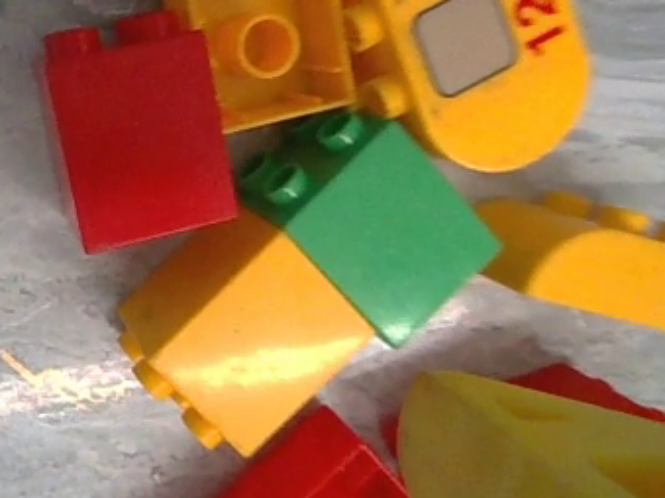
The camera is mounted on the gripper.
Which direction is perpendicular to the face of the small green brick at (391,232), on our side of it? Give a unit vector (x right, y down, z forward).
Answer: [0.44, 0.25, -0.86]
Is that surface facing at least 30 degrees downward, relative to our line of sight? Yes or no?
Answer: No
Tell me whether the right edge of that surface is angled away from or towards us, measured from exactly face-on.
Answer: Away
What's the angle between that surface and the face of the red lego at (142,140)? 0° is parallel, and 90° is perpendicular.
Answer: 1 degree
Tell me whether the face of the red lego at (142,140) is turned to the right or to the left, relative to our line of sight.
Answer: Right
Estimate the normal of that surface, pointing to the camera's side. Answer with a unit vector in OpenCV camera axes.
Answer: [0.42, 0.25, -0.87]
